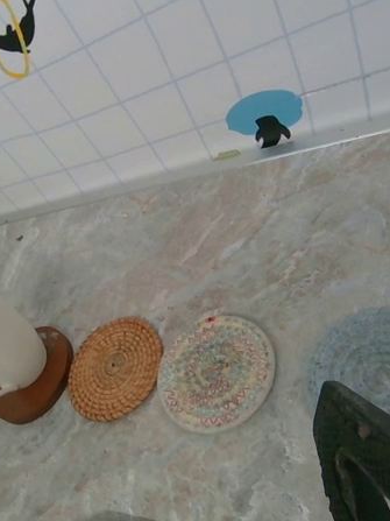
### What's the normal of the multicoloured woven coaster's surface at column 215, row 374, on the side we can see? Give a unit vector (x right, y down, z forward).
(-0.44, -0.57, -0.70)

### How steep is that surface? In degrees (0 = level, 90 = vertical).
1°

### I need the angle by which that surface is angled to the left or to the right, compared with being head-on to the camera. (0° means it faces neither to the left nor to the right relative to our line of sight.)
left by 26°

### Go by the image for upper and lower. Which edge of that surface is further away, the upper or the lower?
upper

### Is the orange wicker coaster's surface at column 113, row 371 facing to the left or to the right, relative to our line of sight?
left

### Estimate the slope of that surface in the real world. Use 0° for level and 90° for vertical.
1°

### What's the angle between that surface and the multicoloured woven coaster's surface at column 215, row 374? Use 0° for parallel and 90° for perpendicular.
2°

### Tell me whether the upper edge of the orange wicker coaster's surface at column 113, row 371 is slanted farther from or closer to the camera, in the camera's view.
farther

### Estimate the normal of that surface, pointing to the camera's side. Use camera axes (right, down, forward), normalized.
(-0.41, -0.57, -0.71)

